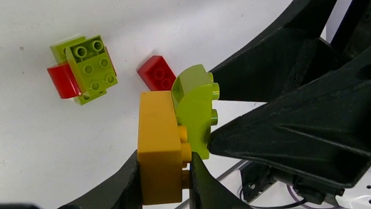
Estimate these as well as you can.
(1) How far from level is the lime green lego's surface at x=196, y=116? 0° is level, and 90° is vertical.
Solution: 31°
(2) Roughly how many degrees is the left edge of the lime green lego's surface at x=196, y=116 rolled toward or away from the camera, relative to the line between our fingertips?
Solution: toward by 10°
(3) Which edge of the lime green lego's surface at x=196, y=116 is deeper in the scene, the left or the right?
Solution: right
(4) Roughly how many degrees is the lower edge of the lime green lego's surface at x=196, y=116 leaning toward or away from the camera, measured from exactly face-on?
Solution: away by 27°
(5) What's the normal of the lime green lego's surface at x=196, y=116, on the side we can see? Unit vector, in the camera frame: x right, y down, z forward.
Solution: (0.19, 0.41, -0.89)
